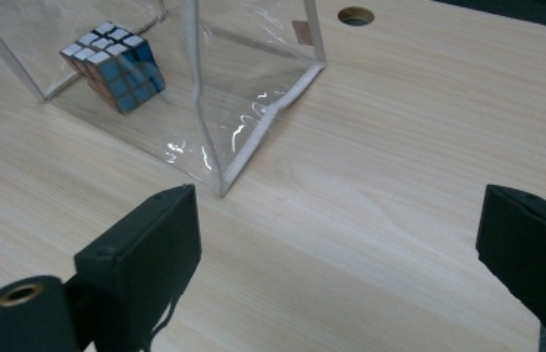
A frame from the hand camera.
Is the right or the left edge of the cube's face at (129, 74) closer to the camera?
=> the left edge
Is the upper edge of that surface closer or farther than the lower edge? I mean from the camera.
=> closer
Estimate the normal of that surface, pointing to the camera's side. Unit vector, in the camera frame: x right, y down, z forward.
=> (0.75, 0.49, -0.44)
